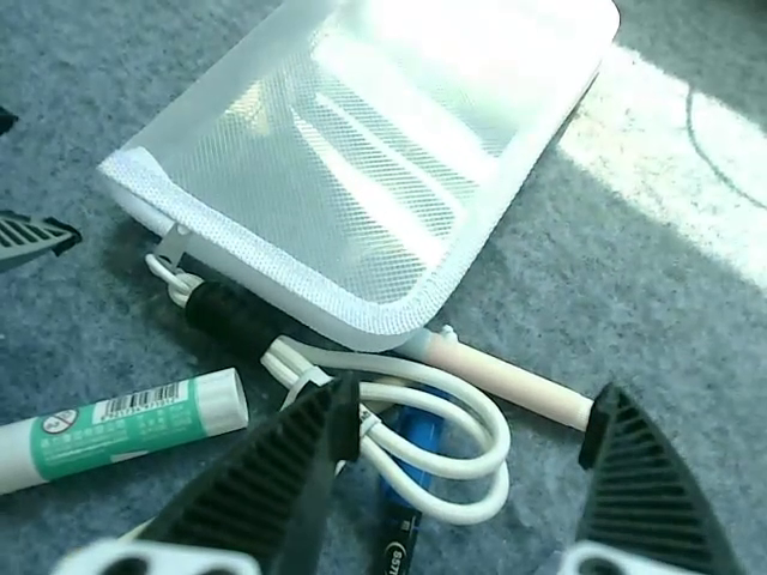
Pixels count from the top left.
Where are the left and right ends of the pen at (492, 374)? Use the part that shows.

(403, 335) and (590, 417)

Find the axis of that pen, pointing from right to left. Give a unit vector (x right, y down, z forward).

(-0.92, -0.40, 0.07)

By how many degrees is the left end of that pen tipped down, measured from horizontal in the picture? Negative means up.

-24

